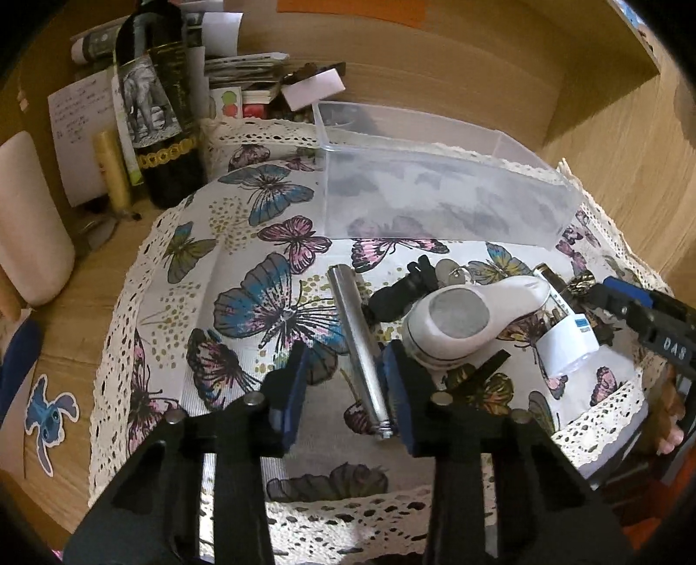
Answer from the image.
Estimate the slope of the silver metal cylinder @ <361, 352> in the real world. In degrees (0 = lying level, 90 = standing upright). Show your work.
Ends: lower <384, 438>; upper <338, 264>
Axis, upper to lower (right, down, forward): (0.21, 0.76, -0.61)
Up: (0.11, -0.66, -0.75)
Result: 1 degree.
